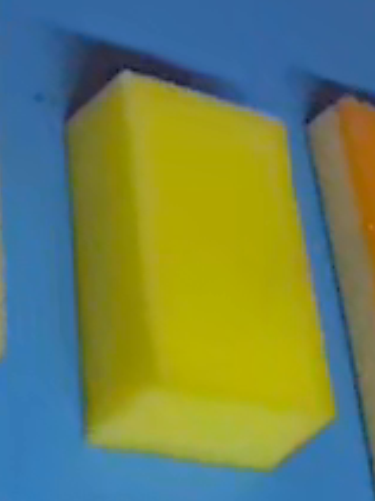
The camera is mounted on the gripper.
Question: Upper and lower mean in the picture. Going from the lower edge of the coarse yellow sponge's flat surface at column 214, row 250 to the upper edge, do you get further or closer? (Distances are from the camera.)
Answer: Further.

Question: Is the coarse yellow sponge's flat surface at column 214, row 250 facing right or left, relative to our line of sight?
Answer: Right.

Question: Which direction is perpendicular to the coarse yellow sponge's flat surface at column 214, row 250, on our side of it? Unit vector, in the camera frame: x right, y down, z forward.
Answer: (0.64, -0.44, -0.63)

